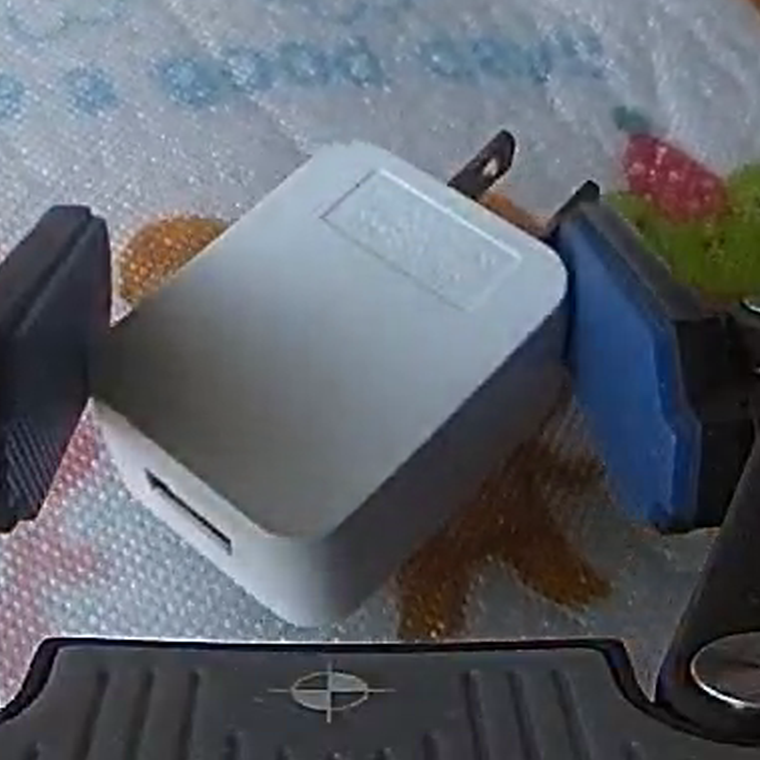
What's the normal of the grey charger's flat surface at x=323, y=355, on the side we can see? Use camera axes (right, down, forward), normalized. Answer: (-0.07, -0.51, -0.86)
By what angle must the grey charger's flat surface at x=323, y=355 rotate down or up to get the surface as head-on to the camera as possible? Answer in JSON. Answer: {"turn": "down", "degrees": 32}
